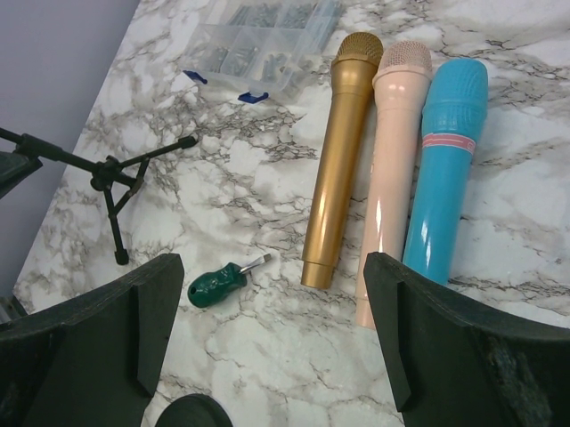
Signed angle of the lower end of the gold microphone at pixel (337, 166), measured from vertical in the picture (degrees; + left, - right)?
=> 11
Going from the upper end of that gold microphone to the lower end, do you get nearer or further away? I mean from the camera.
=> Nearer.
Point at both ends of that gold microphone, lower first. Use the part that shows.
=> (313, 287) and (364, 32)
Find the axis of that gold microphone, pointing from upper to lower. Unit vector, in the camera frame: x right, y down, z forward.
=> [-0.21, 0.97, -0.11]
